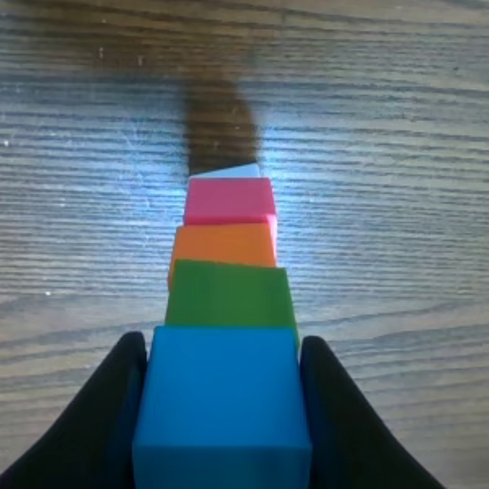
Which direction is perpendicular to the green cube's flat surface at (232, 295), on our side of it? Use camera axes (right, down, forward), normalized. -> [-0.02, -0.80, -0.60]
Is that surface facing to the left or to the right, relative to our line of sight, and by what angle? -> 3° to the left
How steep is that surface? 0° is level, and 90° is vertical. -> 84°
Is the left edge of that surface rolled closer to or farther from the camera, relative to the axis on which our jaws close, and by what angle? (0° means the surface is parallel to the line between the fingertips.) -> 0°
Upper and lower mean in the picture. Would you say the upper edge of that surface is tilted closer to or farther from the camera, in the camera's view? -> farther from the camera
